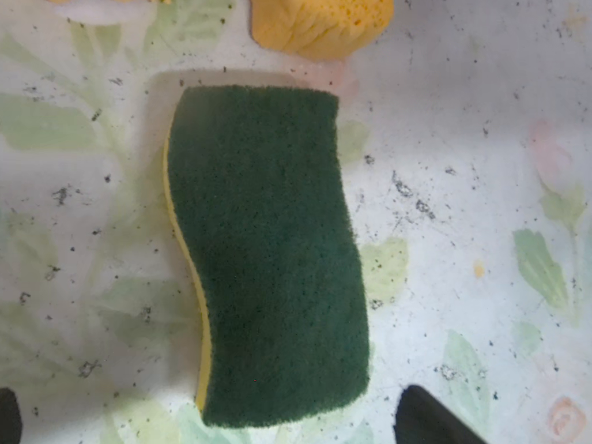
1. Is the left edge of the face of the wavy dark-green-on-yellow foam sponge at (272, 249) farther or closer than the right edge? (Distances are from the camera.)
closer
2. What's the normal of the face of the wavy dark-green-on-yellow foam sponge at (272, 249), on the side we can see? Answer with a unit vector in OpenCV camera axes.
x=0.50, y=-0.07, z=-0.86
